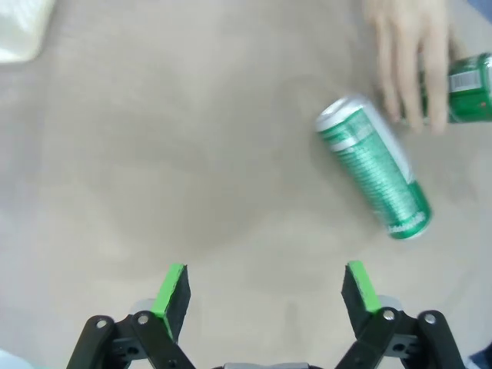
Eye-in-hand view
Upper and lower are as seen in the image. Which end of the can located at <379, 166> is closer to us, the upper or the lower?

upper

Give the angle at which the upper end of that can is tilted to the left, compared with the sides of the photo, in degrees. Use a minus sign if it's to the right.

31

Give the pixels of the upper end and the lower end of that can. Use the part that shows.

<336, 101> and <418, 235>

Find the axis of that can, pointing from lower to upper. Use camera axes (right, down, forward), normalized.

x=-0.64, y=-0.75, z=-0.19

